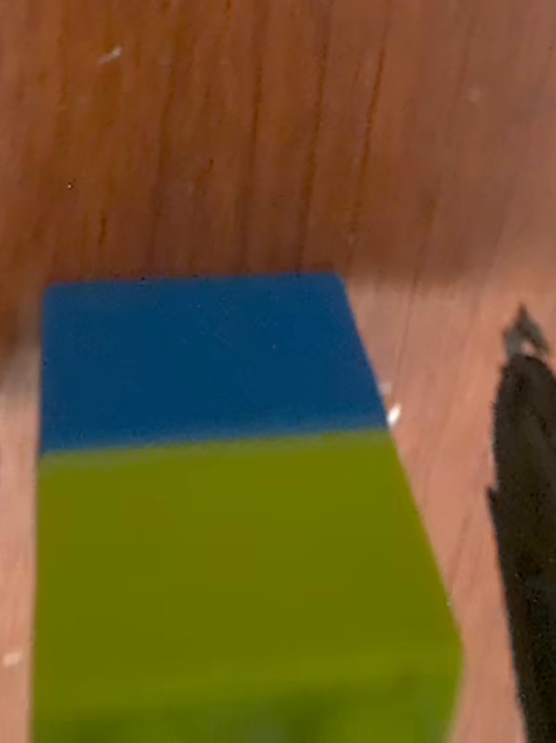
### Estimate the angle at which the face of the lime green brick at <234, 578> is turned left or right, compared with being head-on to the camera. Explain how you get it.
Normal (right, down, forward): (0.07, -0.70, -0.71)
Result: Right by 4 degrees.

